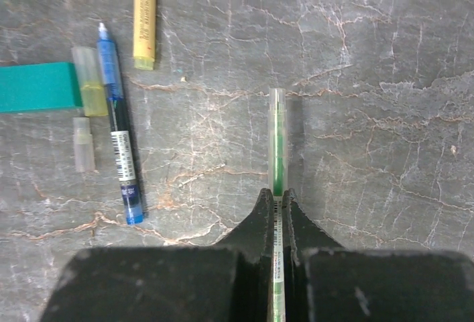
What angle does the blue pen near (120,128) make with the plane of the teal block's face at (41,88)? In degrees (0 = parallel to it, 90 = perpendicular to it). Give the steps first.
Ends: lower (135,223); upper (103,23)
Axis, upper to lower (right, down, forward): x=0.12, y=0.99, z=0.08
Other normal: x=-0.16, y=0.13, z=-0.98
Result: 2 degrees.
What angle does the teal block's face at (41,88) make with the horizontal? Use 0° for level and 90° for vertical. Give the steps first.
Normal (right, down, forward): x=-0.16, y=0.13, z=-0.98
Up: x=-0.18, y=0.12, z=-0.98
Result: 1 degree.
